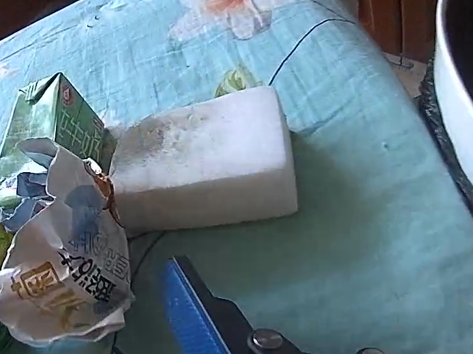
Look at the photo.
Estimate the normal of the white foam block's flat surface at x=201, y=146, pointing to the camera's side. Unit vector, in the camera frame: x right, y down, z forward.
[-0.26, -0.58, -0.78]
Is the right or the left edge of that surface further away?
left
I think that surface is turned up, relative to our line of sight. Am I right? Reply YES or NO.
YES
